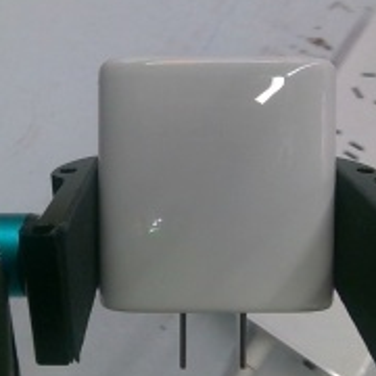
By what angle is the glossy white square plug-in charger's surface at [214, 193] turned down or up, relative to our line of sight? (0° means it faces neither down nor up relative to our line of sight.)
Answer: down by 3°
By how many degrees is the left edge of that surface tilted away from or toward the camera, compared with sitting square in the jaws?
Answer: away by 2°
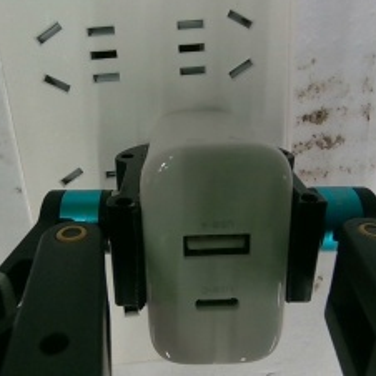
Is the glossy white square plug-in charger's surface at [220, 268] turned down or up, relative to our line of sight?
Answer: down
